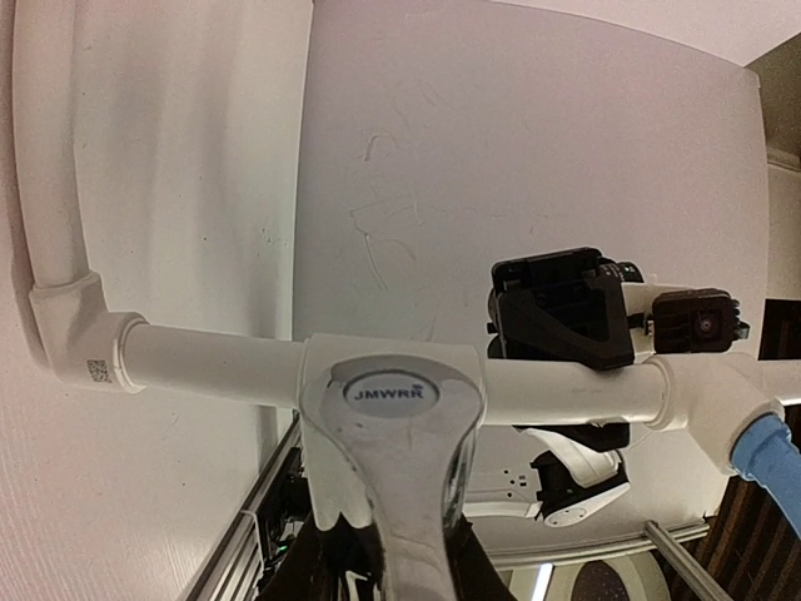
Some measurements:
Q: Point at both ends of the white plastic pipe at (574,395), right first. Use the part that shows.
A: (666,395) and (483,392)
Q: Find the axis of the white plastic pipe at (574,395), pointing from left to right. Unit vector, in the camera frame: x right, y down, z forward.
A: [0.99, 0.09, 0.05]
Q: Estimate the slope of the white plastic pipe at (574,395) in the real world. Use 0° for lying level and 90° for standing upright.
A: 86 degrees.
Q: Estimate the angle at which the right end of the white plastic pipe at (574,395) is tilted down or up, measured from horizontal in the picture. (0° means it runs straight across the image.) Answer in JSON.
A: {"direction": "down", "degrees": 1}
